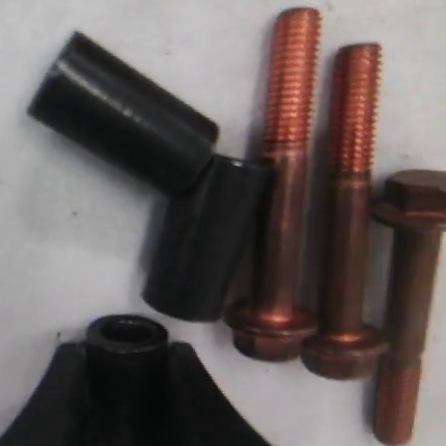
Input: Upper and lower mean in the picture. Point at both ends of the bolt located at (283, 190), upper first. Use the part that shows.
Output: (297, 8) and (271, 361)
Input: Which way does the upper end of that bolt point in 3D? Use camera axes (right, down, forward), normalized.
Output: x=0.05, y=-0.98, z=-0.20
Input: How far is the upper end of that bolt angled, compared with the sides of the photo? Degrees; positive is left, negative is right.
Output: -4
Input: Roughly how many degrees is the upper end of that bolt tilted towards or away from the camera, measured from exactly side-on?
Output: towards by 9°
